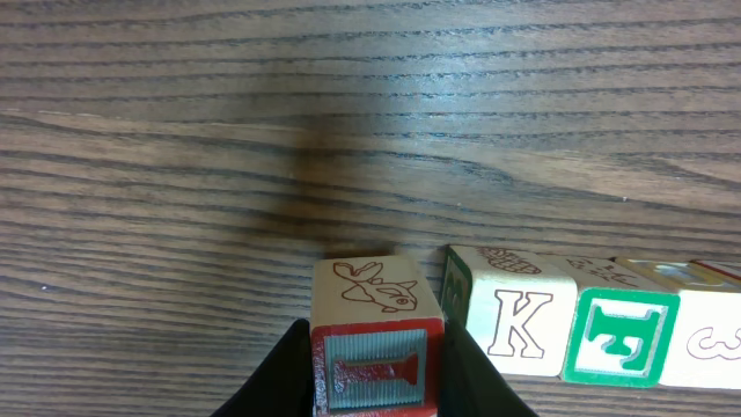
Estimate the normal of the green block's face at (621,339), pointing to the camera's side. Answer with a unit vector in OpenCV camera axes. [0.05, 0.17, -0.98]
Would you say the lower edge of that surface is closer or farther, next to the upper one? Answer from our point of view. Farther.
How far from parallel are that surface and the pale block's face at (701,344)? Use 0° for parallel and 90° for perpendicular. 1°.
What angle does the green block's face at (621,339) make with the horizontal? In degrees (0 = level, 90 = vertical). 1°.
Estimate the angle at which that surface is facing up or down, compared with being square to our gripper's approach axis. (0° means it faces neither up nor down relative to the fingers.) Up by 16°.
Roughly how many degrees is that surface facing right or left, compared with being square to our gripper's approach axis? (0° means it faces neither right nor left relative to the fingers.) Right by 3°.
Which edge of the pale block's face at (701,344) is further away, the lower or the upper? The lower edge.
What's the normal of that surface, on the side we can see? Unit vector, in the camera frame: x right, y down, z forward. [0.04, 0.18, -0.98]
